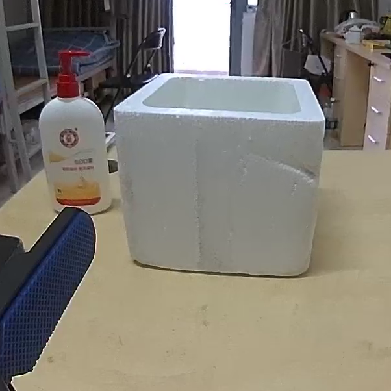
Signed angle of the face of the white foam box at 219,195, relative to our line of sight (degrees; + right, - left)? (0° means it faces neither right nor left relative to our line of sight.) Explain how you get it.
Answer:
Normal (right, down, forward): [-0.17, 0.47, -0.87]
Result: -7
